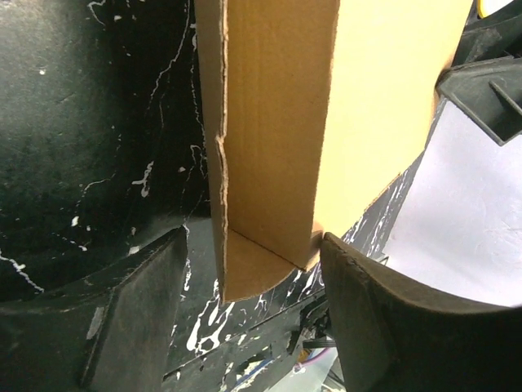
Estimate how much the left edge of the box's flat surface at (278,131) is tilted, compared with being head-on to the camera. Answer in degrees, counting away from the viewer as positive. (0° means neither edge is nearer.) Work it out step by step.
Normal (right, down, forward): (-0.61, 0.45, -0.65)
Result: 37
